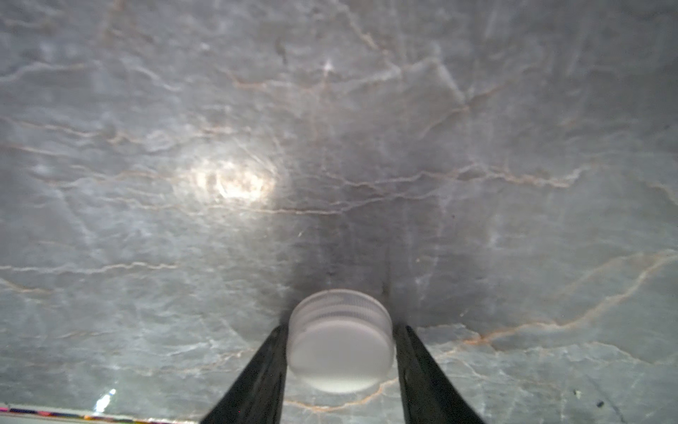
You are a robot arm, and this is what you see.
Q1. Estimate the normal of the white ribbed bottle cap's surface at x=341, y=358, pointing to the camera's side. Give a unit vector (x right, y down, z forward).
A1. [0.01, 0.33, -0.95]

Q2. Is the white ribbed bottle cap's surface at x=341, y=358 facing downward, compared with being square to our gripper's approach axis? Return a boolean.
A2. false

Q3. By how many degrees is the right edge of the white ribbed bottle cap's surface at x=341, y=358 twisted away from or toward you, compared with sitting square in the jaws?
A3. 1 degree away

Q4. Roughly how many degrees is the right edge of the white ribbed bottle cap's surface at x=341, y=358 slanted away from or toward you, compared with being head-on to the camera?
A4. 1 degree away

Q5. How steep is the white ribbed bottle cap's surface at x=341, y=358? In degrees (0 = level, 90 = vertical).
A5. 9 degrees

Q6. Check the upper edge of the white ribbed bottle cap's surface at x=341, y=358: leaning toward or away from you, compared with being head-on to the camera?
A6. toward

